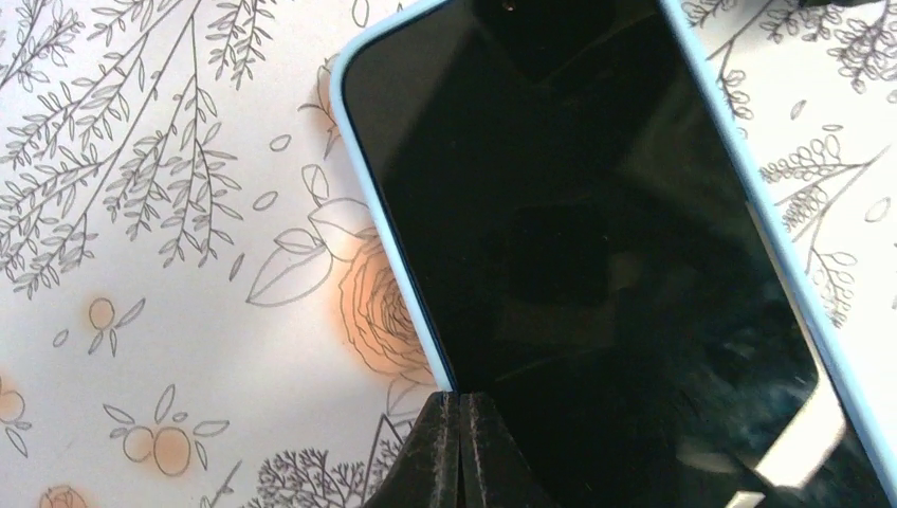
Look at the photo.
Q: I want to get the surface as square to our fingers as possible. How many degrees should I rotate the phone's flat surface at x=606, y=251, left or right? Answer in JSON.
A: {"turn": "right", "degrees": 10}
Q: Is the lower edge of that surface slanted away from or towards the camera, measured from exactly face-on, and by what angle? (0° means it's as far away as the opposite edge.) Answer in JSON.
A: {"direction": "towards", "degrees": 3}
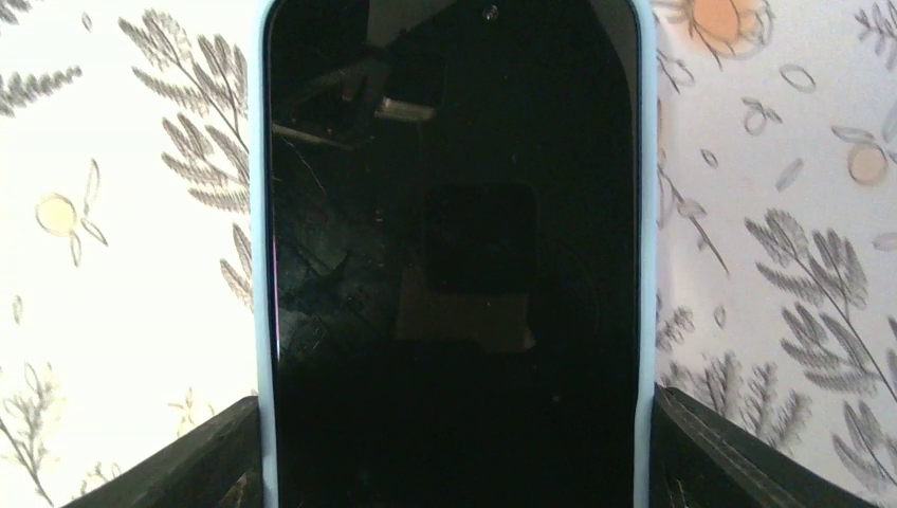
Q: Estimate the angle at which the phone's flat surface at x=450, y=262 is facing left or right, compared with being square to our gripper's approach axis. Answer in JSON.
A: {"direction": "right", "degrees": 3}
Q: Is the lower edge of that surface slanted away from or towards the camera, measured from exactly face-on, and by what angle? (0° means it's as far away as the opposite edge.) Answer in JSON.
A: {"direction": "away", "degrees": 2}
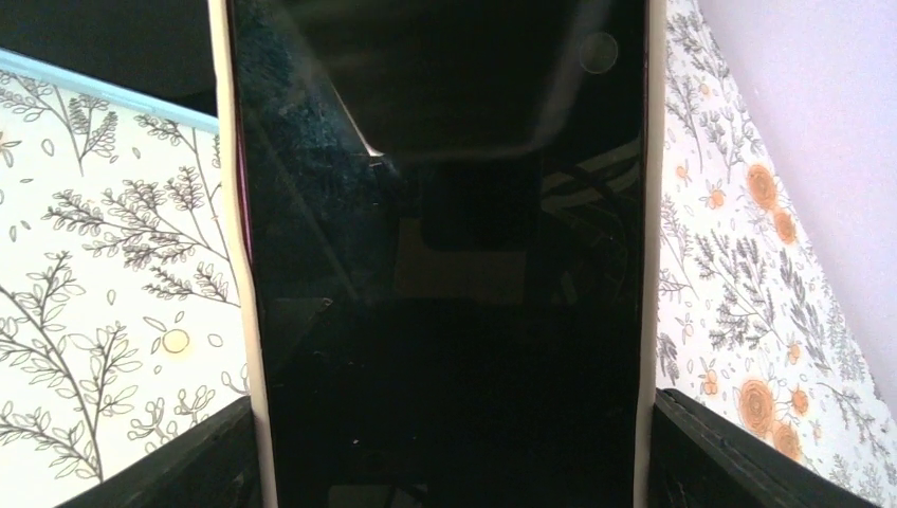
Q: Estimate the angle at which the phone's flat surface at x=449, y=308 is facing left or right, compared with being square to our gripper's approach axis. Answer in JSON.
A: {"direction": "right", "degrees": 3}
